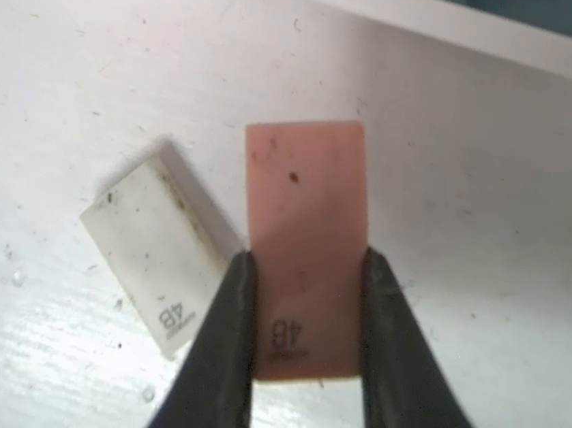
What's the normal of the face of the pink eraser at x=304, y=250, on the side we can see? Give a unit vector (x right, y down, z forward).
x=-0.03, y=0.19, z=-0.98

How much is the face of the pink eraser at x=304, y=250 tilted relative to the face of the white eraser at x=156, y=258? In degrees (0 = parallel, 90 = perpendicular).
3°

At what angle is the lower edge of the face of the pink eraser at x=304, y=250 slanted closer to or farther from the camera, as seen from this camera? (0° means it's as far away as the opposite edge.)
farther by 14°

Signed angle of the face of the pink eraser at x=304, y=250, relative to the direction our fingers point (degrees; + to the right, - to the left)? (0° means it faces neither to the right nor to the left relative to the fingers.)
1

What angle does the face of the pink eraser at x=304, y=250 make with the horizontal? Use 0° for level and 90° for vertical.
4°

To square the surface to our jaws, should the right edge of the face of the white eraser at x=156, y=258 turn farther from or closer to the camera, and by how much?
0°

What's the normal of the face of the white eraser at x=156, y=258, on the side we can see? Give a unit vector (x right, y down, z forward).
x=-0.04, y=0.24, z=-0.97

